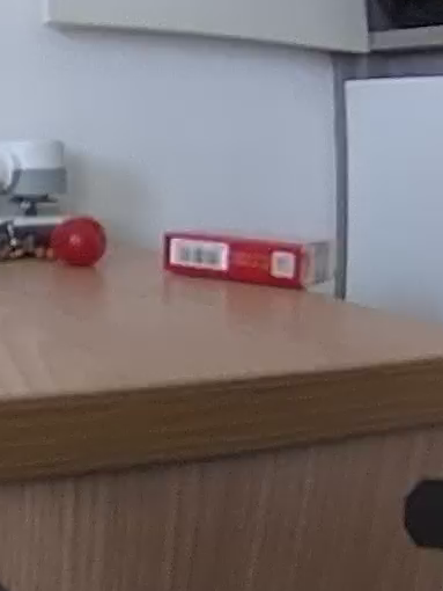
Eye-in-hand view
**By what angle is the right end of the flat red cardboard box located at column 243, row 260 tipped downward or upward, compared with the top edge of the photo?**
Down by 7 deg

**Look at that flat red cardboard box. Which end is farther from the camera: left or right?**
Left

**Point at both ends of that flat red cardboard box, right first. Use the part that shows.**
column 326, row 271 and column 161, row 250

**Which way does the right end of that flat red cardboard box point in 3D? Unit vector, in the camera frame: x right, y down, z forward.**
x=0.90, y=0.12, z=-0.41

